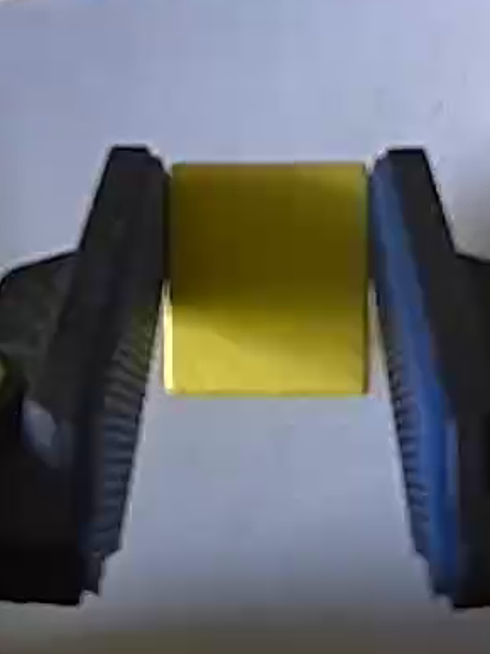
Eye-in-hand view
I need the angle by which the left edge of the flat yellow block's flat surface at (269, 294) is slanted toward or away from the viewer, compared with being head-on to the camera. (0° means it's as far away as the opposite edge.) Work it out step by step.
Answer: Normal (right, down, forward): (0.01, 0.50, -0.87)
Result: Toward by 2°.
